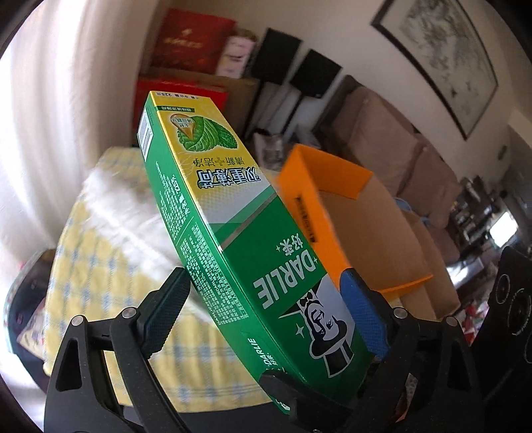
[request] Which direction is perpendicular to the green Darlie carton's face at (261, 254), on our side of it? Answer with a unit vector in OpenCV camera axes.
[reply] (0.47, -0.50, -0.73)
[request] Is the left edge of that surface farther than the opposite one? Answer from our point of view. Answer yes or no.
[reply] No.
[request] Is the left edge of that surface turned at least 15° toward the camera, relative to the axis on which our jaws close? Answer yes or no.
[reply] Yes.
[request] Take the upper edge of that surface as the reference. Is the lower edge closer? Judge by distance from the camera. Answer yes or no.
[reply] Yes.
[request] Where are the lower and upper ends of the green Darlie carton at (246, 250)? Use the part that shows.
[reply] (351, 399) and (156, 88)
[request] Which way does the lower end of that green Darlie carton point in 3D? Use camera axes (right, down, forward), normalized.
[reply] (0.54, 0.81, -0.22)
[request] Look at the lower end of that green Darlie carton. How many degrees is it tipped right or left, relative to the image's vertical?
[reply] 32° right.
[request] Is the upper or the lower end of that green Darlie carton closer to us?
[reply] Lower.
